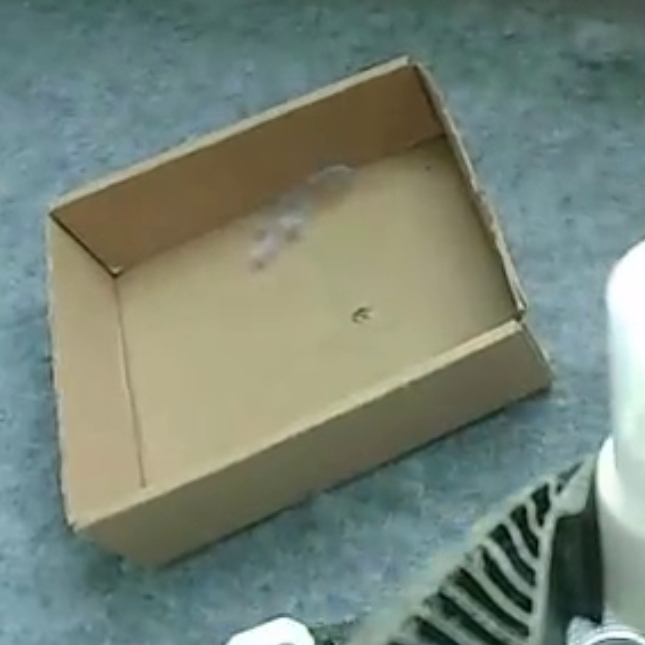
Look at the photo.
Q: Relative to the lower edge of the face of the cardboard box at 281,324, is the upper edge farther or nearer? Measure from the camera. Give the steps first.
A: Normal (right, down, forward): [-0.41, -0.52, -0.75]
Result: farther
